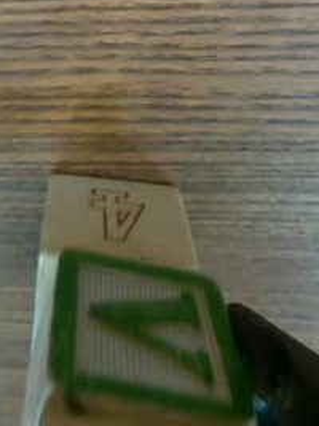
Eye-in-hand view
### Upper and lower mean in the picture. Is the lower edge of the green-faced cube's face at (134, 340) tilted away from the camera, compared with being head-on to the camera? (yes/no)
no

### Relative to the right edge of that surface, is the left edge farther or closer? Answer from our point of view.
closer

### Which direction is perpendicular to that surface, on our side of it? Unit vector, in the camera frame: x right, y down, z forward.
x=0.19, y=-0.79, z=-0.58

